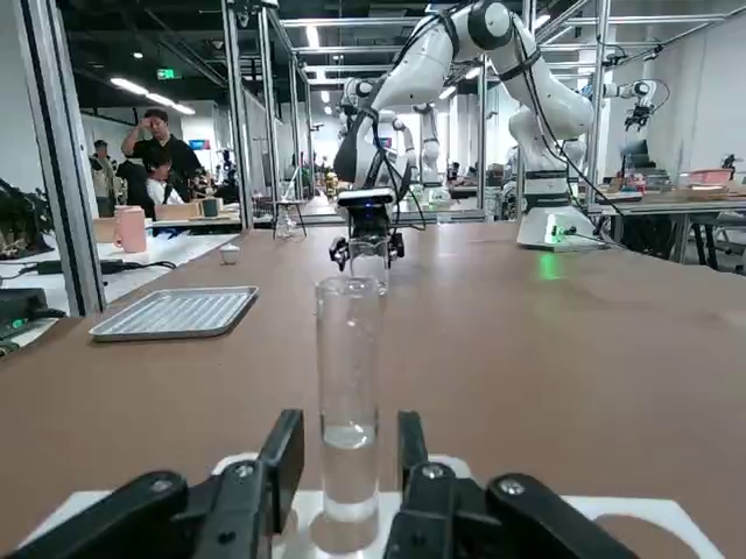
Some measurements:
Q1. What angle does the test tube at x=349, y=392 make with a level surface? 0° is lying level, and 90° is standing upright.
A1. 82°

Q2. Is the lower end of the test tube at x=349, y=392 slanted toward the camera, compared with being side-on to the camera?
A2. No

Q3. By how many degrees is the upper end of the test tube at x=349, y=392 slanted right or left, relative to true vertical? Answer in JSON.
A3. {"direction": "right", "degrees": 3}

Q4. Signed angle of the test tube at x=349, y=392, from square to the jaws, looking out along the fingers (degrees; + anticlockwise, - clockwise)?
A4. -1

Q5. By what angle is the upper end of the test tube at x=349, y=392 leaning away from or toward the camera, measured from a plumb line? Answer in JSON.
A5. {"direction": "away", "degrees": 7}

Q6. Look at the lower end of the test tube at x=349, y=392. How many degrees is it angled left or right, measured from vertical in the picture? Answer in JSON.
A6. {"direction": "none", "degrees": 0}

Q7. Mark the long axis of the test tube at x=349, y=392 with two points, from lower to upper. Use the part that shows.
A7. x=348, y=522 and x=350, y=276

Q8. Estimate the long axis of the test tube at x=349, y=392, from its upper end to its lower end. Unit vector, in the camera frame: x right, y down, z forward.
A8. [-0.01, 1.00, 0.10]

